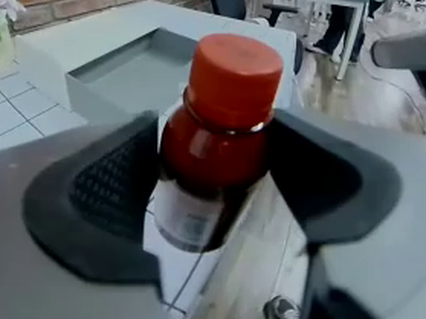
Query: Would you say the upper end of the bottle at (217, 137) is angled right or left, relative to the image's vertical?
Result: Right.
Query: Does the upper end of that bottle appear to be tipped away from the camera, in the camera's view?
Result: No.
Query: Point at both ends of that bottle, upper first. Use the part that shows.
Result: (246, 37) and (177, 247)
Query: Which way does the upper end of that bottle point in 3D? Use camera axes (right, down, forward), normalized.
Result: (0.23, -0.69, -0.69)
